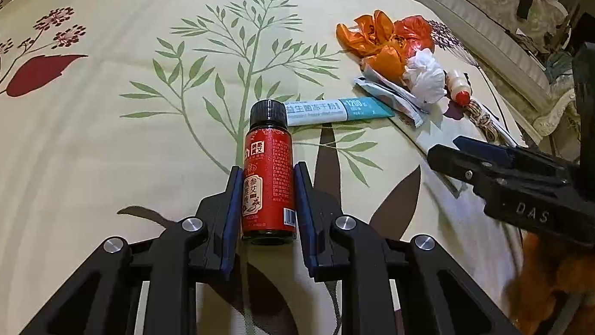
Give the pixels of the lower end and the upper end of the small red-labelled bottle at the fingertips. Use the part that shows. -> (269, 244) and (268, 99)
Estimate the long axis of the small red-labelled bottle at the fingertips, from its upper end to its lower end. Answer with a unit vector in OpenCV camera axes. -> x=0.06, y=0.90, z=-0.43
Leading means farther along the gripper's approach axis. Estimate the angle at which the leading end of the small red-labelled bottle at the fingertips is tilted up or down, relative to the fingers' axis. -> Up by 36°.
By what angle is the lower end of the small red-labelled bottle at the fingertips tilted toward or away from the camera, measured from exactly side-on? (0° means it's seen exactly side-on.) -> Toward by 27°.
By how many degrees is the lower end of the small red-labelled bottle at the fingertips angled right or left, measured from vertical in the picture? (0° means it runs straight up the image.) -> 0°.
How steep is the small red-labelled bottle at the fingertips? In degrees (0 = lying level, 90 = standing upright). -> 3°.
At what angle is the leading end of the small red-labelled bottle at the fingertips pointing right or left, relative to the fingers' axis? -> 0°.
